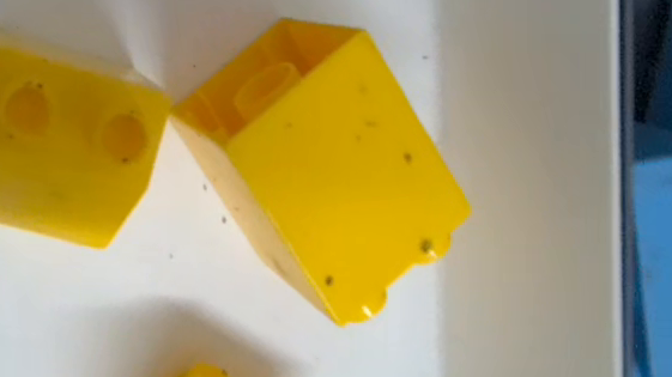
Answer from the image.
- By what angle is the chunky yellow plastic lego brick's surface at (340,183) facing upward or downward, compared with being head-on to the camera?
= Down by 16°.
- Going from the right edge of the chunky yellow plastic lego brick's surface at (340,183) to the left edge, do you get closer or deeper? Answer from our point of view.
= Closer.
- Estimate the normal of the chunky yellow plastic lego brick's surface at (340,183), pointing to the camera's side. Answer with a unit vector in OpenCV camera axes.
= (0.45, 0.25, -0.86)
